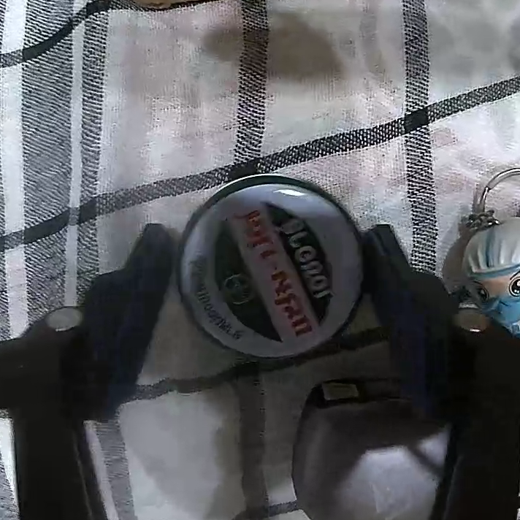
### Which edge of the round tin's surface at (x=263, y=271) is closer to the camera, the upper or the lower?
the upper edge

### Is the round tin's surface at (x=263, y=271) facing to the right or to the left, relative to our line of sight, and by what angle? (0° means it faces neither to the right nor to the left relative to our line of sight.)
0 degrees

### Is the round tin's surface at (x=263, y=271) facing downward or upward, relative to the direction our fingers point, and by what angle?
22 degrees upward

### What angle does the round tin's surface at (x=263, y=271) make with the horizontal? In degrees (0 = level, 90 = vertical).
4 degrees

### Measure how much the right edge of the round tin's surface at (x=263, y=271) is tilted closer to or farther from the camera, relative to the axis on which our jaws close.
0 degrees

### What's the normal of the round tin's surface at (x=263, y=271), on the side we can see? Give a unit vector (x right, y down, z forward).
(-0.01, 0.19, -0.98)

